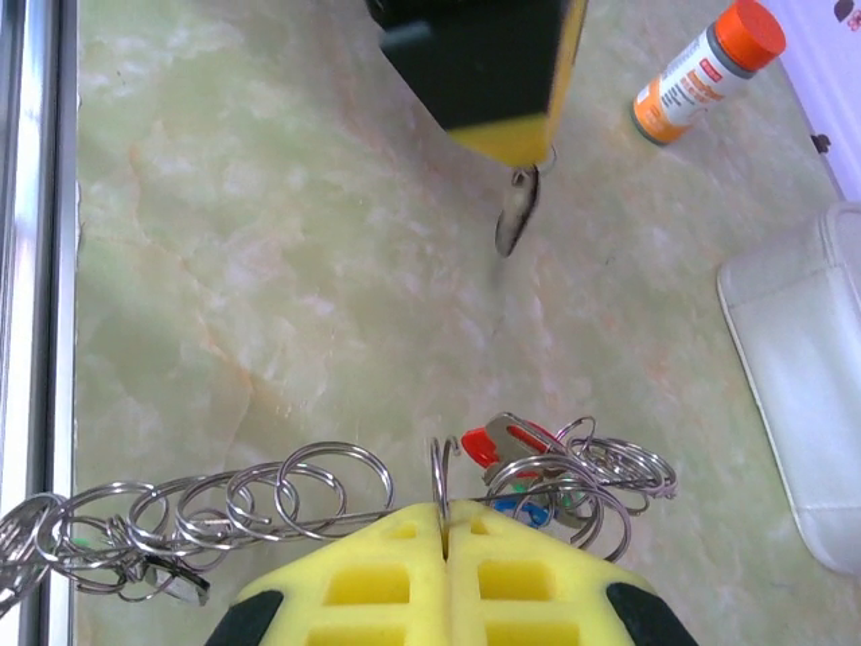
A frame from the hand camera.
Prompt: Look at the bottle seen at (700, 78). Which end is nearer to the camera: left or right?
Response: the right end

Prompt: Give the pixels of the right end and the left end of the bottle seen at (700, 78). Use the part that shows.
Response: (774, 17) and (639, 130)

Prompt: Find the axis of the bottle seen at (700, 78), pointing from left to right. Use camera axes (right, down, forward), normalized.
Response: [0.41, -0.32, -0.85]

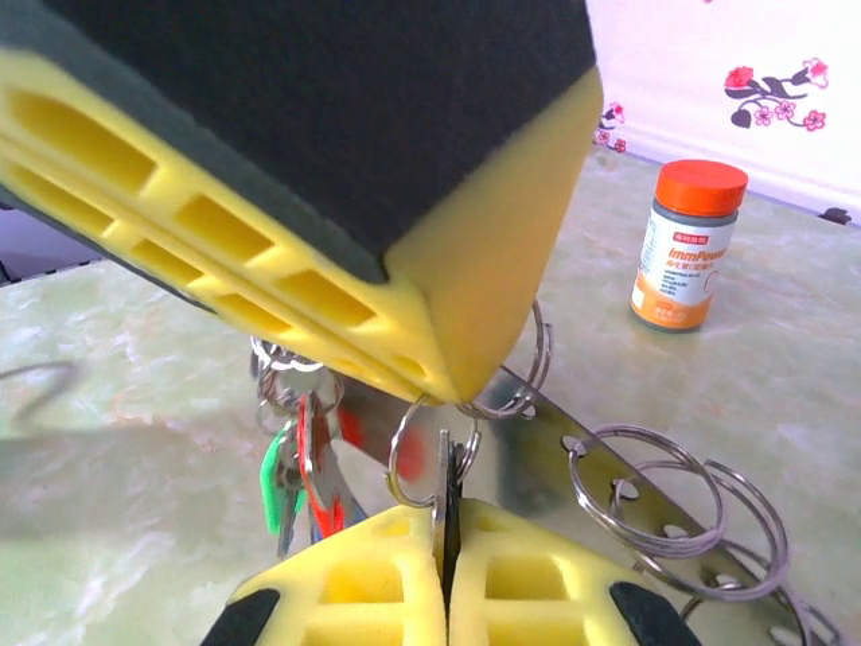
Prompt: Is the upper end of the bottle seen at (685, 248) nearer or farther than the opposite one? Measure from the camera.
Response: nearer

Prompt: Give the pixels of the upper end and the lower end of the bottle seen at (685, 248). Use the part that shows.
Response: (708, 161) and (662, 329)

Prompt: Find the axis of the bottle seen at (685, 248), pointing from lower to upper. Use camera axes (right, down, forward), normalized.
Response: [-0.03, -0.82, -0.58]

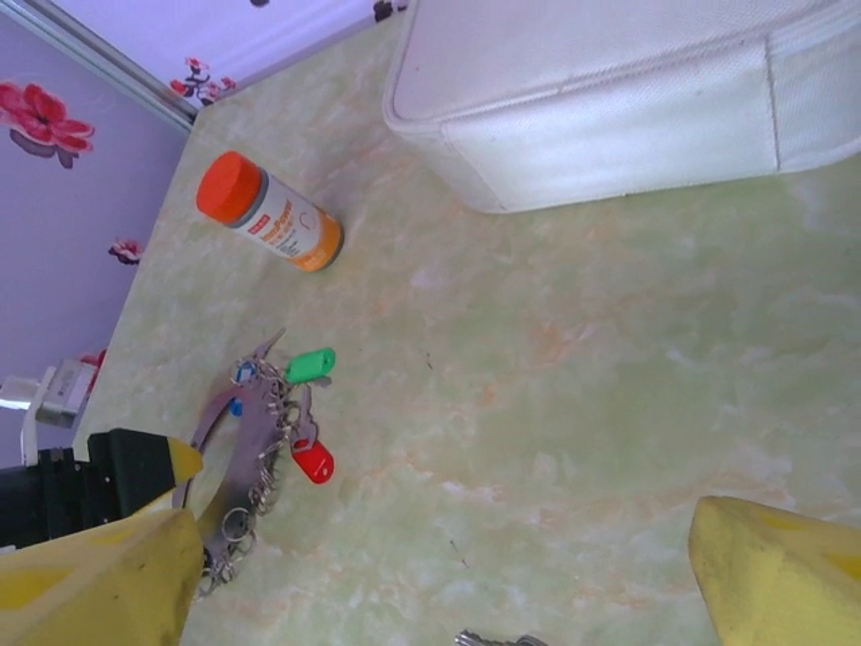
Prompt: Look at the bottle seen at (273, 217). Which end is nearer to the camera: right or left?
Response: the left end

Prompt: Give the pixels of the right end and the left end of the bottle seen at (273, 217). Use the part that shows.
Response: (336, 254) and (204, 176)

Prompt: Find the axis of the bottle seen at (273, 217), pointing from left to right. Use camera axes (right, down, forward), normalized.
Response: [0.60, 0.34, 0.73]

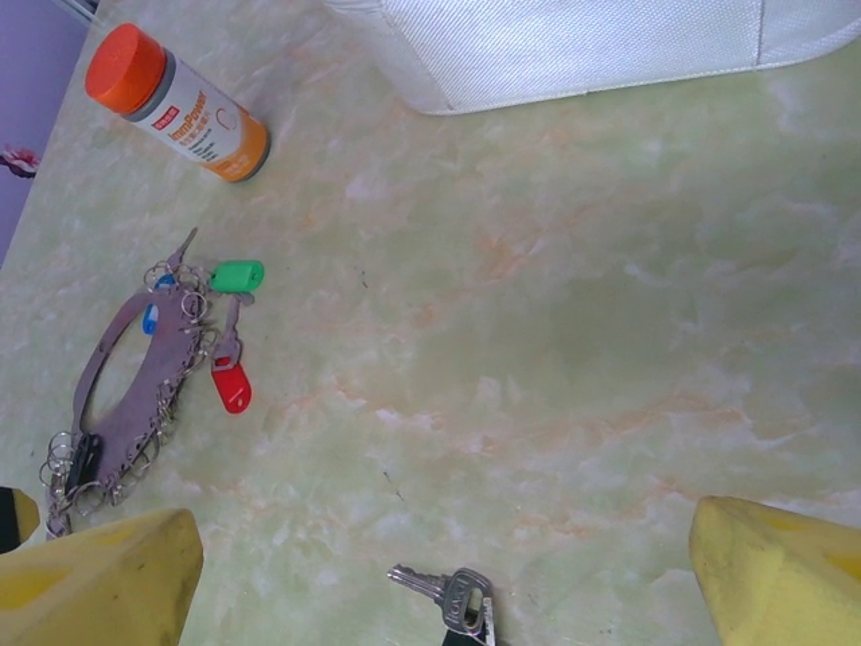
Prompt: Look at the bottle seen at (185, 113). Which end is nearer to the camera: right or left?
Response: the left end

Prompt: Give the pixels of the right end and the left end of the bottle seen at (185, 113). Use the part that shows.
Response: (260, 166) and (97, 49)

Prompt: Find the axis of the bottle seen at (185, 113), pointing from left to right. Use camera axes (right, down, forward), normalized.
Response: [0.48, 0.29, 0.83]

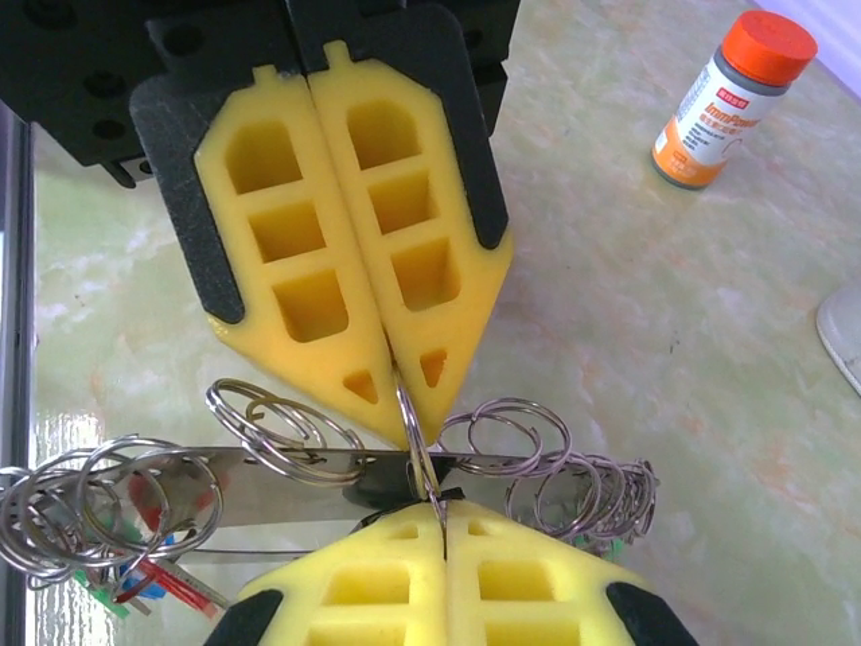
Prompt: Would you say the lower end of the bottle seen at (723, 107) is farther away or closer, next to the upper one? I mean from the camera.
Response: farther away

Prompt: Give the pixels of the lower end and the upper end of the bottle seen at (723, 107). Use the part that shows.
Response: (672, 183) and (785, 17)

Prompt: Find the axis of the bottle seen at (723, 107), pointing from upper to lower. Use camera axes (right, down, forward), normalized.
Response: [-0.15, 0.55, 0.82]

